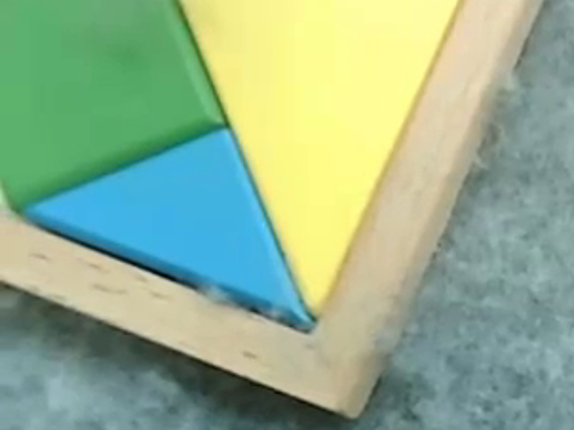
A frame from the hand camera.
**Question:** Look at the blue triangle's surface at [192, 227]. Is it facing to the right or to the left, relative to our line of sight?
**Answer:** to the left

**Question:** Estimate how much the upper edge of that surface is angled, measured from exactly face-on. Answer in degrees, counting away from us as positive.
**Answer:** 19

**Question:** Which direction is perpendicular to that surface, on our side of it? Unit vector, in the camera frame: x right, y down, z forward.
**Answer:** (-0.30, -0.32, -0.90)

